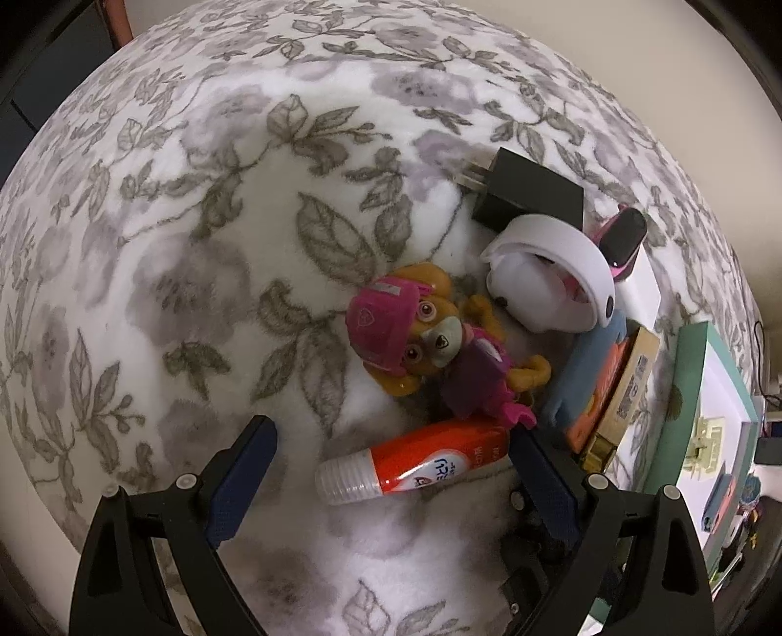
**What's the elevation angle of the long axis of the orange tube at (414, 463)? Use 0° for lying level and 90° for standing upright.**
9 degrees

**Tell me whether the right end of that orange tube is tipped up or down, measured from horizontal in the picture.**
up

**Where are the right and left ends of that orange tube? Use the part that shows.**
(507, 429) and (317, 488)

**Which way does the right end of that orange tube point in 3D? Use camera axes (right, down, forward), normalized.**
x=0.95, y=-0.31, z=0.04

